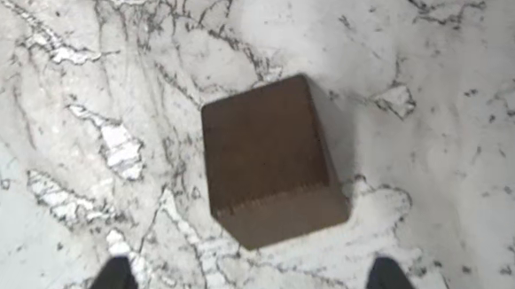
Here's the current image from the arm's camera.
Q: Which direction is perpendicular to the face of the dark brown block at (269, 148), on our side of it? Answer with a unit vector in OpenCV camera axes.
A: (-0.29, -0.37, -0.88)
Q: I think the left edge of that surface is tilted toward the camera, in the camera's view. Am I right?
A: No.
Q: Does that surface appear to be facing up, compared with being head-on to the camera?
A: Yes.
